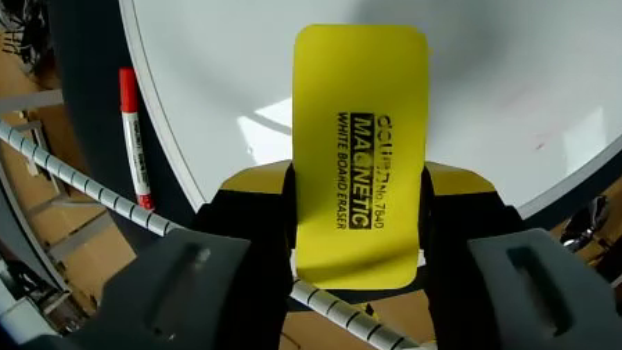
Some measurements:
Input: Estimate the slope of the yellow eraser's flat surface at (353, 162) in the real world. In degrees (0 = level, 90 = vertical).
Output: 10°
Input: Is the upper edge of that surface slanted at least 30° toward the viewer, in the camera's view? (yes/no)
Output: no
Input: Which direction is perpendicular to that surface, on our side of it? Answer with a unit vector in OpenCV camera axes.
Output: [-0.14, 0.29, -0.95]
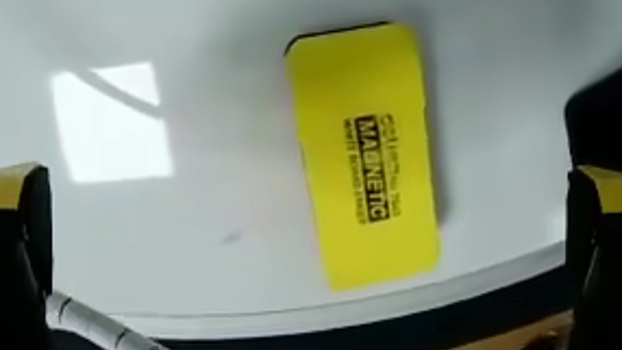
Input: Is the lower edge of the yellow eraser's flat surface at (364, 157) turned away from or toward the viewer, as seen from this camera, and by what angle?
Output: away from the viewer by 19°
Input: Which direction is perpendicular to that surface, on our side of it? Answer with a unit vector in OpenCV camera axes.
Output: [0.01, 0.36, -0.93]
